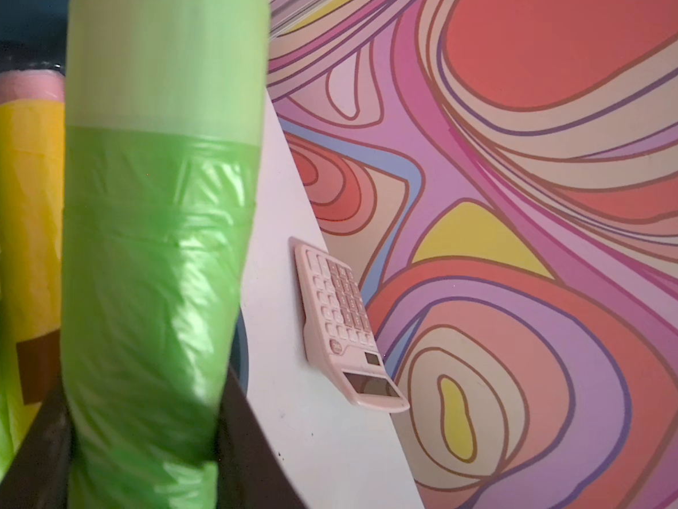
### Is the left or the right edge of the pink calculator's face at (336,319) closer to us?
the left edge

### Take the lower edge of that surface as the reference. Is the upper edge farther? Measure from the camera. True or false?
true

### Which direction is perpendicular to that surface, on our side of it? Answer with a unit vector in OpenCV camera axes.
[0.87, -0.34, -0.36]

